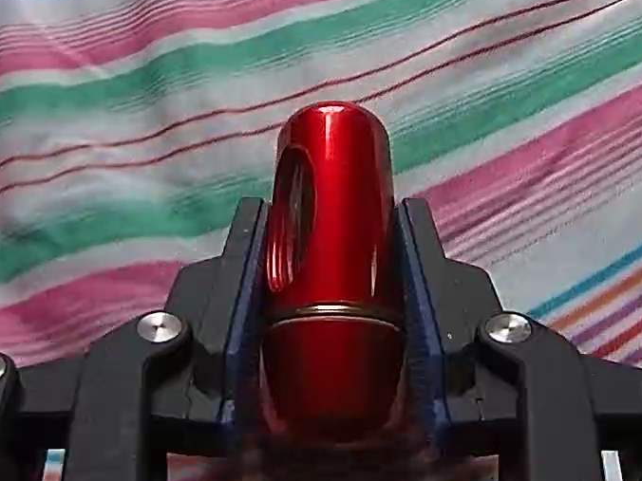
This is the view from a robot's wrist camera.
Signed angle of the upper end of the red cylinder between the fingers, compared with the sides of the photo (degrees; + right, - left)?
-2
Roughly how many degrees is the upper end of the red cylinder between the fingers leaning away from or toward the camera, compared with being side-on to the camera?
27° away
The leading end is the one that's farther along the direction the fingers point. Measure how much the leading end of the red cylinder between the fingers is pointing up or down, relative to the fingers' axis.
29° up
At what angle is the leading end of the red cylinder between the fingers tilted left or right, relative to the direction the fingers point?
2° left
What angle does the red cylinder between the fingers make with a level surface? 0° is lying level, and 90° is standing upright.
6°
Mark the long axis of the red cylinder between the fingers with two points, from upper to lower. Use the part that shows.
x=325, y=102 and x=338, y=442
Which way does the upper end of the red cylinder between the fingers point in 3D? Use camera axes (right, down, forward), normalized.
[-0.02, -0.88, 0.47]
